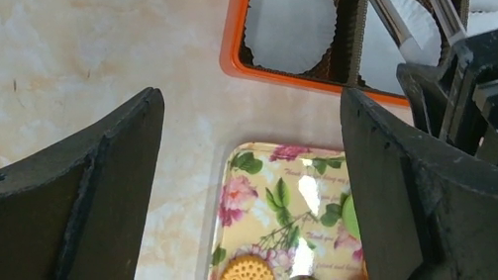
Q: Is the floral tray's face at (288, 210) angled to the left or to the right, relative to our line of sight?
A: To the right
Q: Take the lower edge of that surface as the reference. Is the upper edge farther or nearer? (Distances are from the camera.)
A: Nearer
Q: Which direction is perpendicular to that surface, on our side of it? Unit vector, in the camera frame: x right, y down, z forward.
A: [0.23, 0.07, -0.97]
